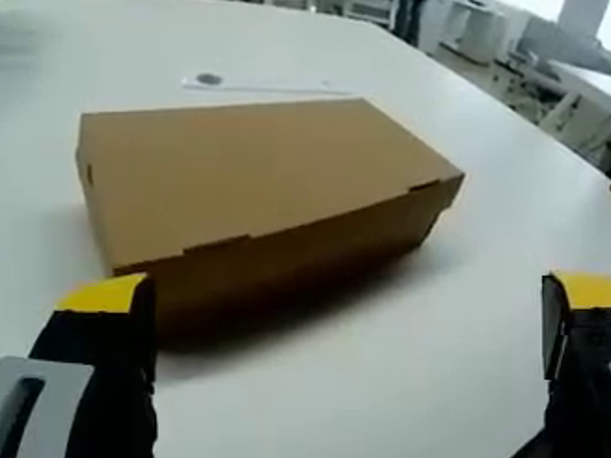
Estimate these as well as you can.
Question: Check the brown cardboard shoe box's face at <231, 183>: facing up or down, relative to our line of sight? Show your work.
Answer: Normal (right, down, forward): [0.22, -0.72, -0.66]
Result: Up.

